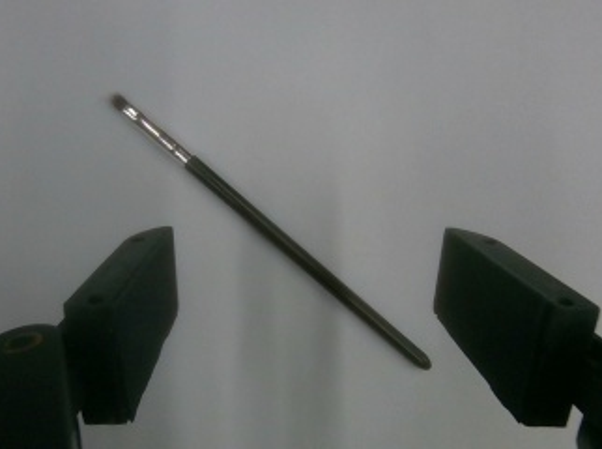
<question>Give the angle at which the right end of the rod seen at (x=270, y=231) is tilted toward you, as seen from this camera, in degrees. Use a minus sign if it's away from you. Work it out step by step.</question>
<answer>Ends: right (x=429, y=367); left (x=114, y=97)
Axis, left to right (right, down, forward): [0.75, 0.65, 0.11]
Result: -5</answer>
